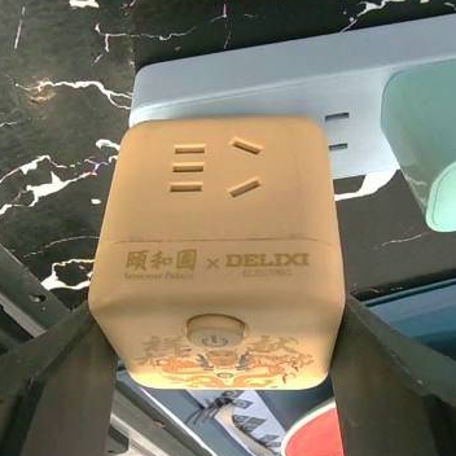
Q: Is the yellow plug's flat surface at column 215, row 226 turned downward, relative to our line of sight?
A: No.
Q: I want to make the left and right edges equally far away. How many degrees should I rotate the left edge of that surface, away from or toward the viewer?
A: Turn it toward the viewer by 6°.
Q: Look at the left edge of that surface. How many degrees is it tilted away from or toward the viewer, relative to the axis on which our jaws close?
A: Away from the viewer by 3°.
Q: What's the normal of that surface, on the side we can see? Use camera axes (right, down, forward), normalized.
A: x=-0.06, y=-0.62, z=-0.78
